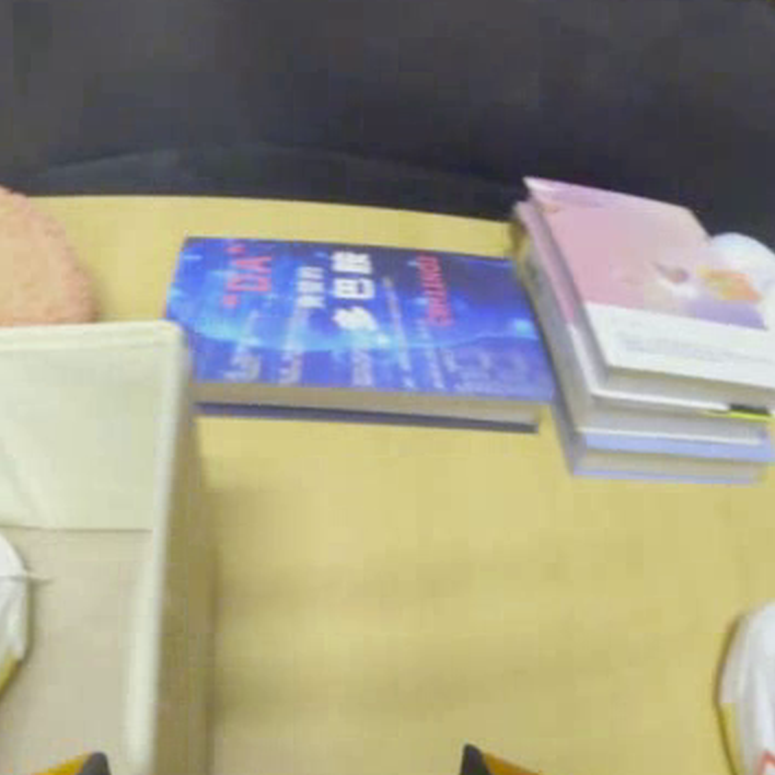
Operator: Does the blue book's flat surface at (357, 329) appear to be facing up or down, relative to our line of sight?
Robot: up
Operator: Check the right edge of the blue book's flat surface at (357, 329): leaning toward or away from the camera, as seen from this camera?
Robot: away
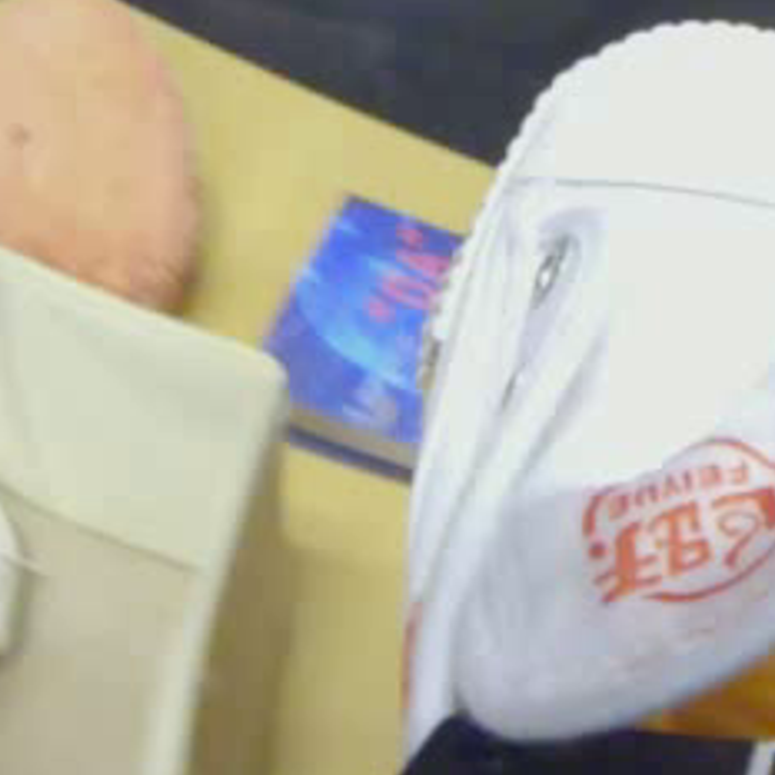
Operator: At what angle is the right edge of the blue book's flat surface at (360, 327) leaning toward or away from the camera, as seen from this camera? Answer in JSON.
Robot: {"direction": "away", "degrees": 15}
